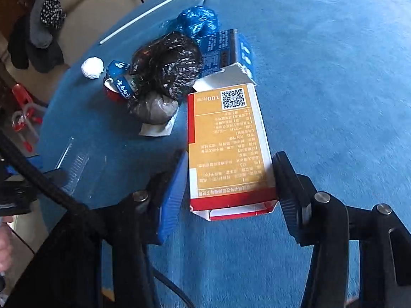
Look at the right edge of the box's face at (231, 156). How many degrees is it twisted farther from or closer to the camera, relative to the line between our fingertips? closer to the camera by 7°
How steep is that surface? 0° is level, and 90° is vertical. 10°
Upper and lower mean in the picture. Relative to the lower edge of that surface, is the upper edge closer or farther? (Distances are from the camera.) farther
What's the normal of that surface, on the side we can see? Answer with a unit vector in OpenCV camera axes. [-0.21, -0.44, -0.87]
